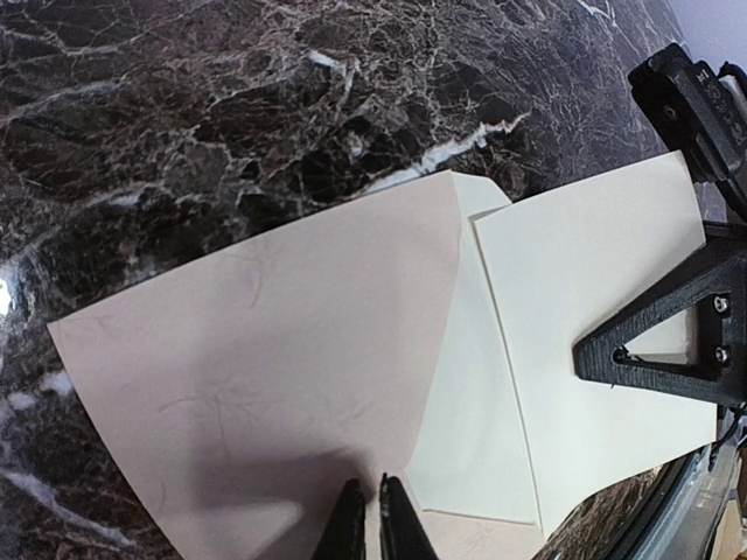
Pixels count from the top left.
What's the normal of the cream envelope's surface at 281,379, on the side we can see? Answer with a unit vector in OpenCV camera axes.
[0.50, -0.06, -0.86]
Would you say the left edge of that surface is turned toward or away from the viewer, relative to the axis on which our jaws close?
toward the viewer
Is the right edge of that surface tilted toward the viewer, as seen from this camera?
no
